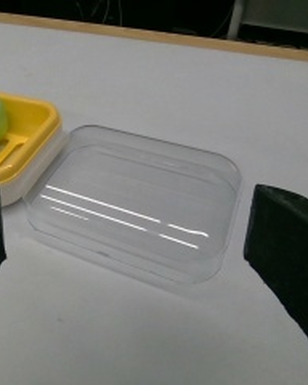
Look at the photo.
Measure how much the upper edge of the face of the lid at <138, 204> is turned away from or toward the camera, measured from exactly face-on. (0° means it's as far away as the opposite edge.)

away by 42 deg

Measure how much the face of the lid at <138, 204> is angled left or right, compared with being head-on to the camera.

right by 3 deg

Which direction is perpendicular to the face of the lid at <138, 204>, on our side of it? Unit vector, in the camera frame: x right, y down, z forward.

(0.07, -0.69, -0.72)

